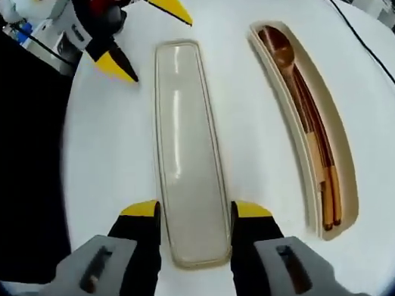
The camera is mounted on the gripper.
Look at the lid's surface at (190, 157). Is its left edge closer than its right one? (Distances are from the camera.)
no
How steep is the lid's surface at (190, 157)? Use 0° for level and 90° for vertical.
2 degrees
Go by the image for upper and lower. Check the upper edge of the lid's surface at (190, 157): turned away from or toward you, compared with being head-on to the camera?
away from me
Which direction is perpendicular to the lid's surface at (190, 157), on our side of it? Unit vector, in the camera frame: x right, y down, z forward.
x=-0.13, y=-0.21, z=-0.97
